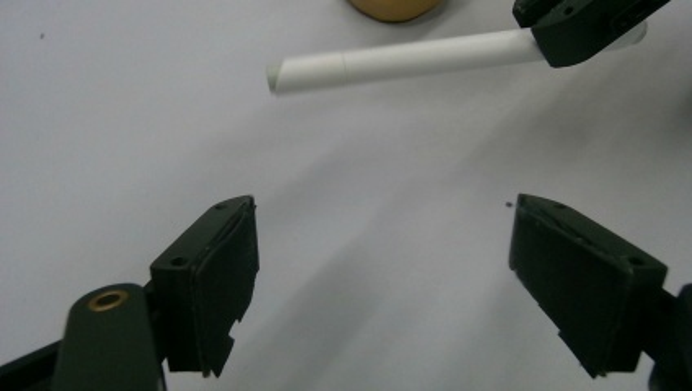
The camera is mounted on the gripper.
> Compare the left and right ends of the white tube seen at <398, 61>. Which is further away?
the right end
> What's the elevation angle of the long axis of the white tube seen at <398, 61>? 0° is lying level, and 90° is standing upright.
1 degree
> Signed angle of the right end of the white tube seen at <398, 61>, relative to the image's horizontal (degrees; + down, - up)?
-7
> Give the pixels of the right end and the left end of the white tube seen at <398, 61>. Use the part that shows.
<545, 42> and <268, 78>
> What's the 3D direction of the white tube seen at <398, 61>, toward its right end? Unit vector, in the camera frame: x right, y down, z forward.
(0.98, -0.16, 0.08)
